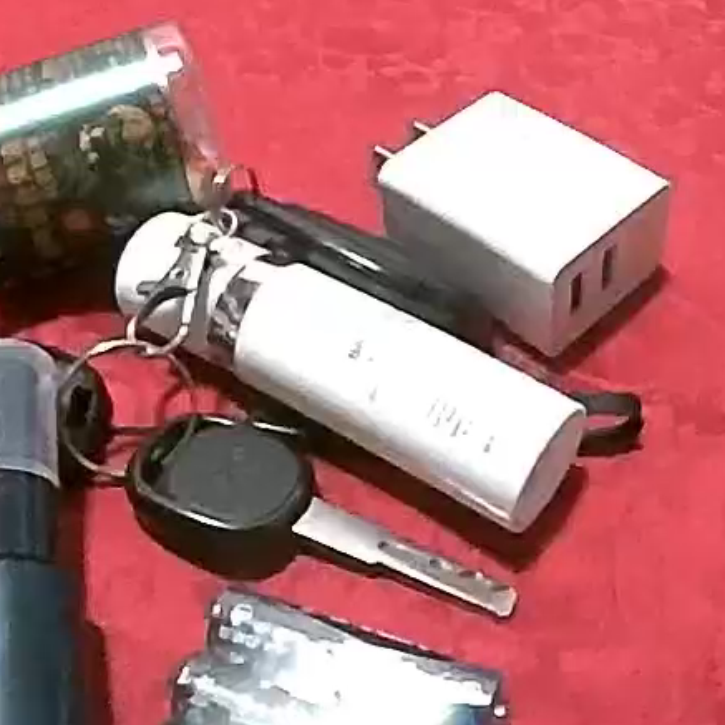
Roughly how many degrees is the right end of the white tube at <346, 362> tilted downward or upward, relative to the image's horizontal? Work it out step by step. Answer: Ends: right <562, 485>; left <125, 248>
Result: 28 deg down
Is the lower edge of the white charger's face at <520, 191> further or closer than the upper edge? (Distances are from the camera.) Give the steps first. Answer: Normal (right, down, forward): [-0.11, -0.60, -0.79]
Result: closer
